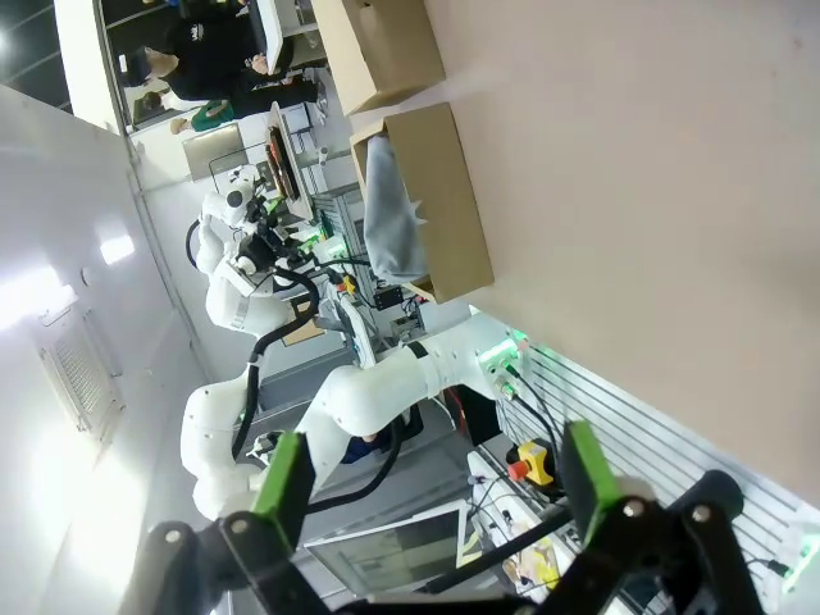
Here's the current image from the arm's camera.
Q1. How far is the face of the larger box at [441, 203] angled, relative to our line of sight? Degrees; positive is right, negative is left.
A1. 23

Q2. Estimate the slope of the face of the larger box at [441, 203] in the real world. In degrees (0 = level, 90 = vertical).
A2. 89°

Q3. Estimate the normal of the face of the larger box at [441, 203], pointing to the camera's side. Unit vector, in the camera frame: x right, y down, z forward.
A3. x=0.32, y=0.23, z=-0.92

